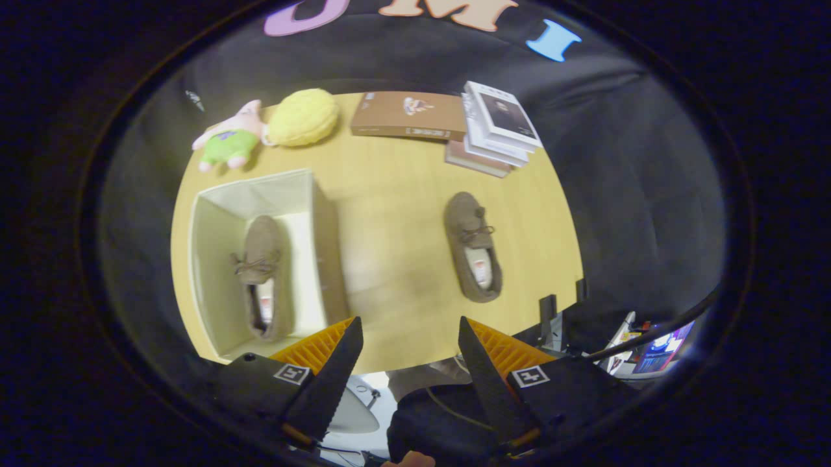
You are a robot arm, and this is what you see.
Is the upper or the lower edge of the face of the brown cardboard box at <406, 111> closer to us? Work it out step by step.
Normal (right, down, forward): [0.07, -0.21, -0.97]
Result: lower
